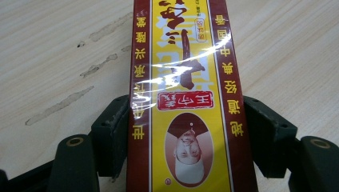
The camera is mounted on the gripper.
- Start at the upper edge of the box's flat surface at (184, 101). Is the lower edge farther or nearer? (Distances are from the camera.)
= nearer
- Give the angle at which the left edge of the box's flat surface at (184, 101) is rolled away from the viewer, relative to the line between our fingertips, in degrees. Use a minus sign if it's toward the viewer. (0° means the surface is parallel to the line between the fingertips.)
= 0
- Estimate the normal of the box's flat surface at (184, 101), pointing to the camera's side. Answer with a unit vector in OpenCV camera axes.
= (-0.01, -0.32, -0.95)
